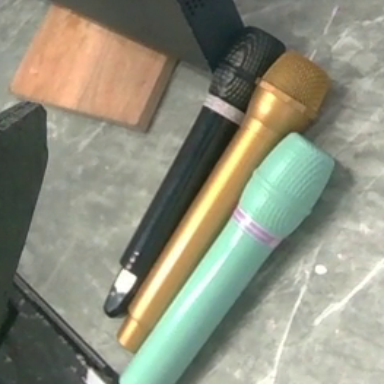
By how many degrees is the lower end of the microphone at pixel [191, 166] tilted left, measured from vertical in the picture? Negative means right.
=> 29
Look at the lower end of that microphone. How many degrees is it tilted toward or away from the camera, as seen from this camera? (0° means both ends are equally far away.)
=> 6 degrees away
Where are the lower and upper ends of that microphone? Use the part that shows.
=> [109, 316] and [264, 31]
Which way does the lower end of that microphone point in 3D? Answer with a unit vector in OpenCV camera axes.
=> (-0.48, 0.87, 0.13)
